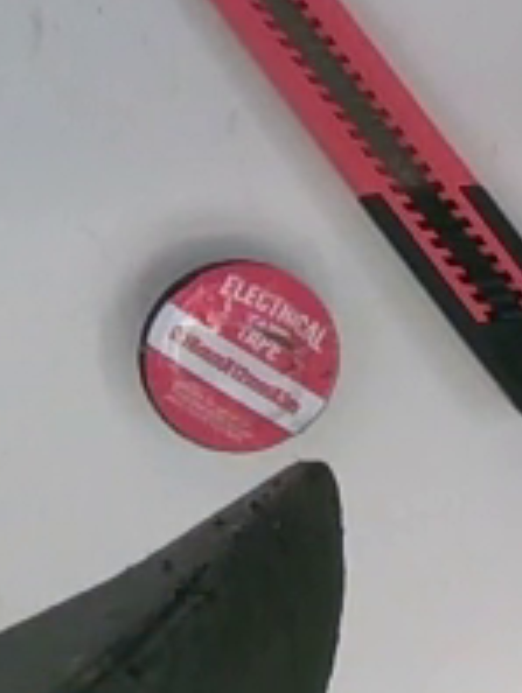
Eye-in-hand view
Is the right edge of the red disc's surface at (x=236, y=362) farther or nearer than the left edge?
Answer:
Nearer.
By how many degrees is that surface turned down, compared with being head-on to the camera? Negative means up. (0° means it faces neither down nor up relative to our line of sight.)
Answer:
1
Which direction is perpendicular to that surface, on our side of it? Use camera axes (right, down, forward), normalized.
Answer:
x=-0.12, y=0.00, z=-0.99
